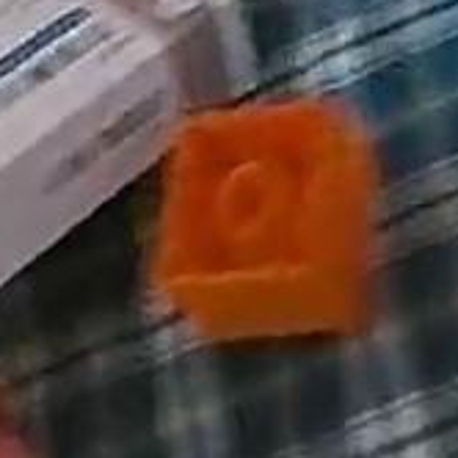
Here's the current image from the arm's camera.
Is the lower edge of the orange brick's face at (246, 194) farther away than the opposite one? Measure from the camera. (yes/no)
No.

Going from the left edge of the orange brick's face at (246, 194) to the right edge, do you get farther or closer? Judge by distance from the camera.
Closer.

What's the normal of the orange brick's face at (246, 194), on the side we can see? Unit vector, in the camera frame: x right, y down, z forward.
(-0.44, -0.47, -0.76)

